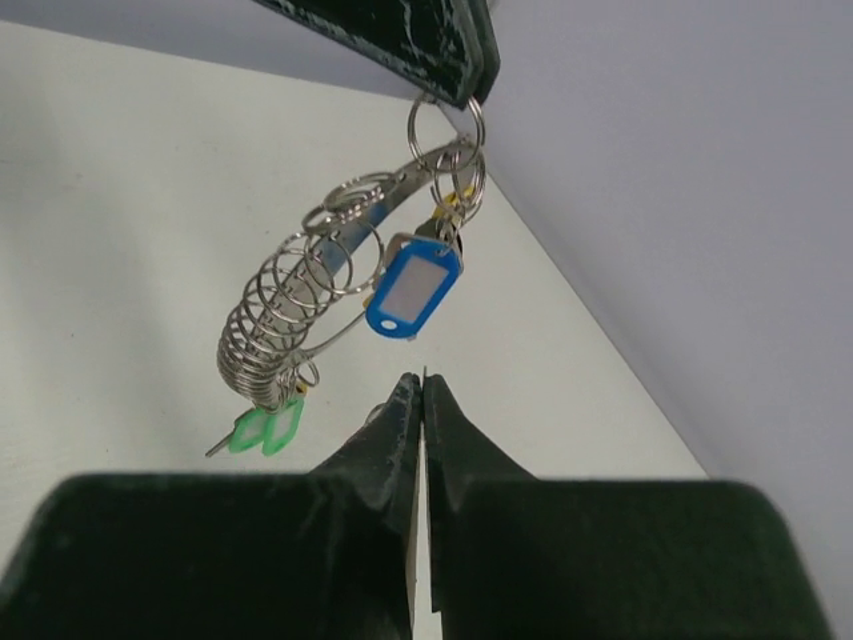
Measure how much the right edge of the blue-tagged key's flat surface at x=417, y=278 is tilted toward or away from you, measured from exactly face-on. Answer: 3° away
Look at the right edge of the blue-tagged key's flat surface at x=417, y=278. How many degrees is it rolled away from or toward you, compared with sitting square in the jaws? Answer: 4° away
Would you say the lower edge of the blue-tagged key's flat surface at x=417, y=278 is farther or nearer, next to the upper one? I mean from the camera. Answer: farther
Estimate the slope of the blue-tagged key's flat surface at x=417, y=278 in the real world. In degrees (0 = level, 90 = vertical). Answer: 73°
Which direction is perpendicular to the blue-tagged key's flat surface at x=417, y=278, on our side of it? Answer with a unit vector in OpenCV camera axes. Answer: x=0.07, y=0.50, z=-0.86
